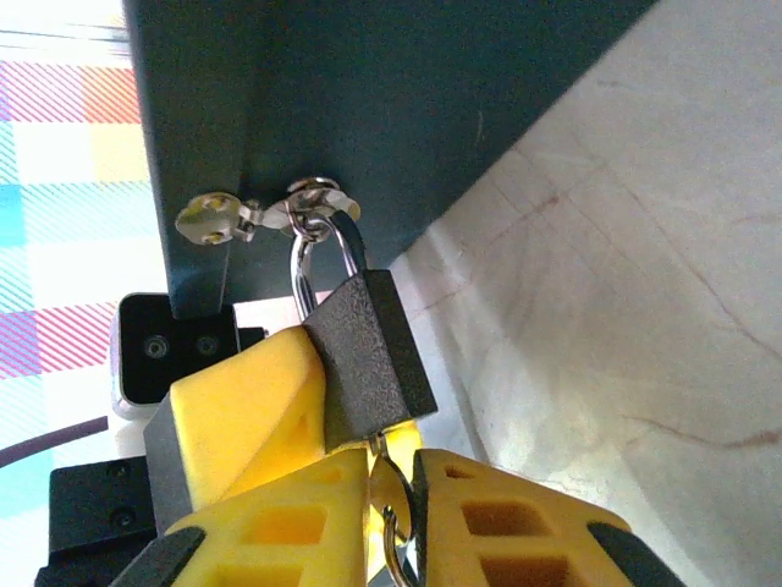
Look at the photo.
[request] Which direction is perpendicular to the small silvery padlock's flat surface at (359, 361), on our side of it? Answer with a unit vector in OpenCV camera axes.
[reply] x=-0.75, y=0.04, z=-0.66
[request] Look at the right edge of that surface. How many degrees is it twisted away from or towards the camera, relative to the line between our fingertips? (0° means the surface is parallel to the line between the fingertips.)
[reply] 48 degrees towards
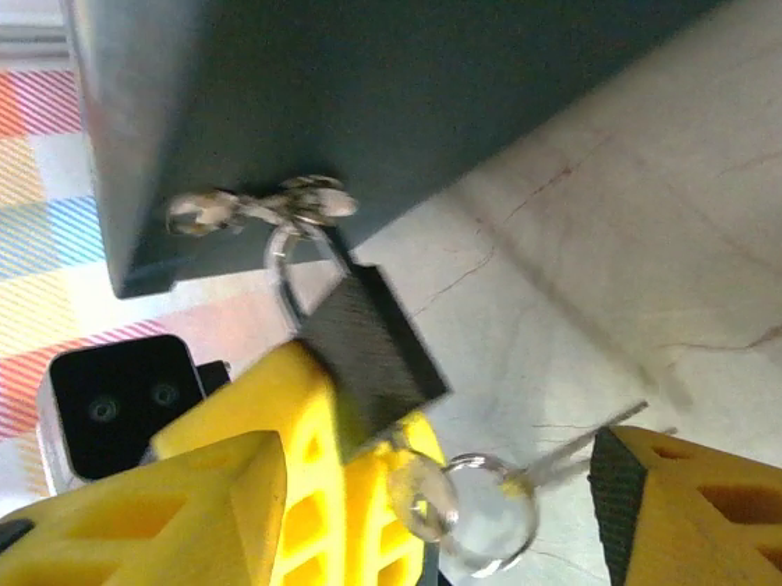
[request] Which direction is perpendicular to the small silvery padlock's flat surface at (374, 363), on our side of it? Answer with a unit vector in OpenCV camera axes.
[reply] x=-0.63, y=0.17, z=-0.76
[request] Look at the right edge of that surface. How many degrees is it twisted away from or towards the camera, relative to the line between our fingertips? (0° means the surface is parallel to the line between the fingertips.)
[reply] 34 degrees towards
